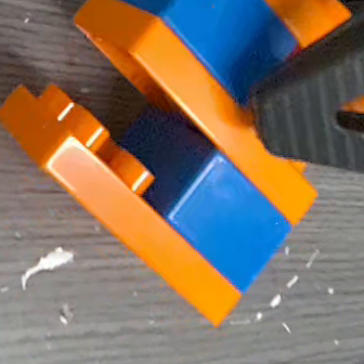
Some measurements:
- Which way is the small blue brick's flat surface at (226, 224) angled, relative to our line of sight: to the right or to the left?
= right
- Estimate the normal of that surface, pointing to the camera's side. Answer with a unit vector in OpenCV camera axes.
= [0.55, 0.31, -0.78]
